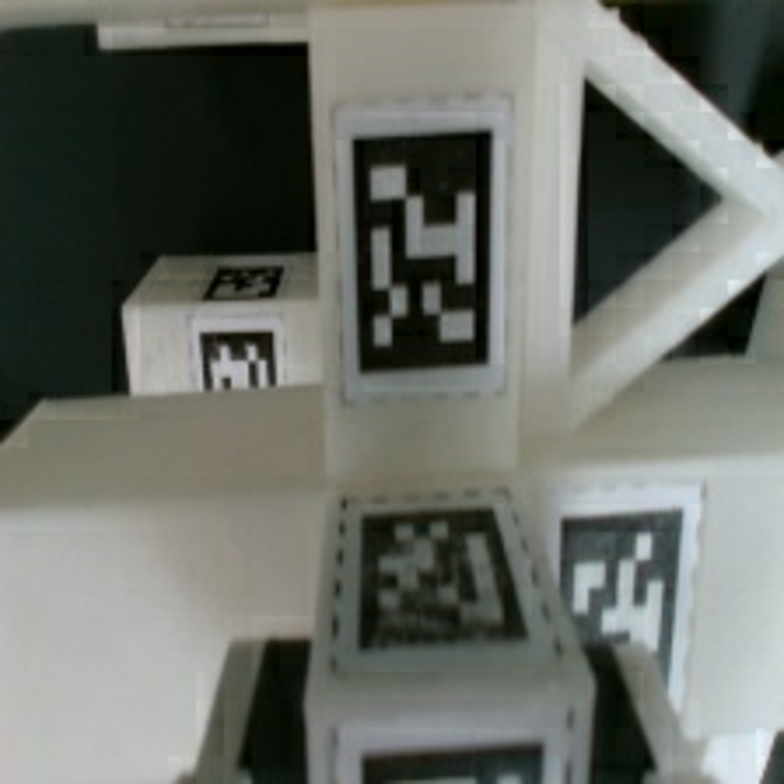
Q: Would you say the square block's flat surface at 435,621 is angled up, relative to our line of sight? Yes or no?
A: Yes.
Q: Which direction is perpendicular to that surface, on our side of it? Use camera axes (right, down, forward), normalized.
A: (-0.03, -0.96, -0.29)
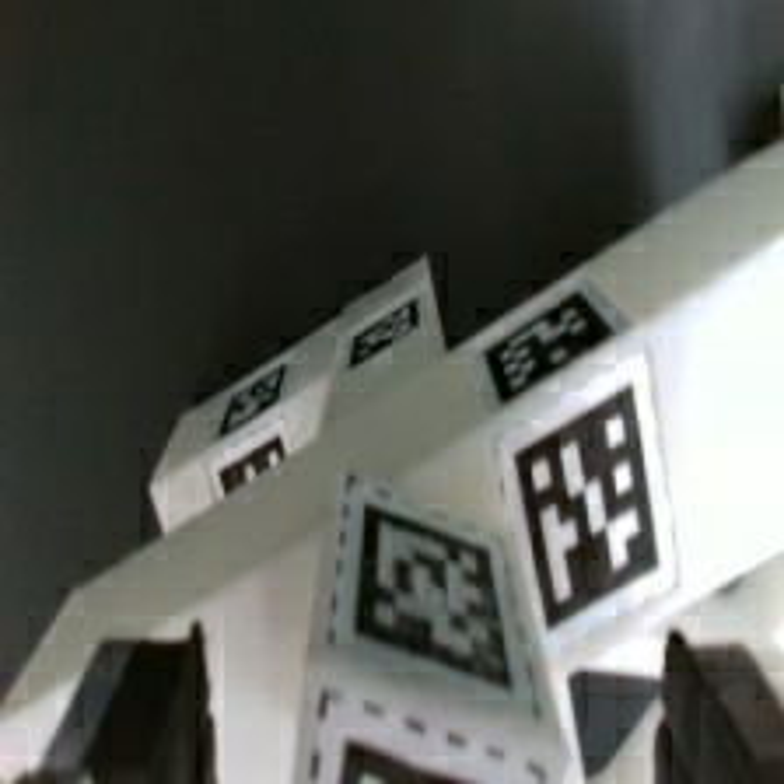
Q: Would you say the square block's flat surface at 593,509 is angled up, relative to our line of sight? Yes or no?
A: No.
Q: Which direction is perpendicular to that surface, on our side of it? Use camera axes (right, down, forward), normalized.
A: (0.00, 0.29, -0.96)
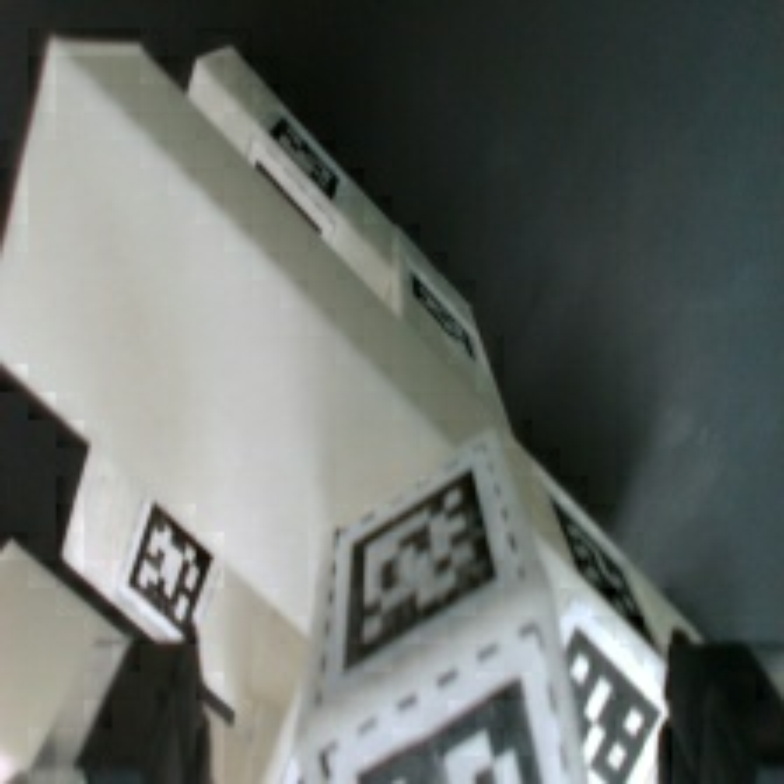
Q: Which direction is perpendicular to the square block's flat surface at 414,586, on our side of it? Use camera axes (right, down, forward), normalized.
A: (-0.37, -0.88, -0.29)
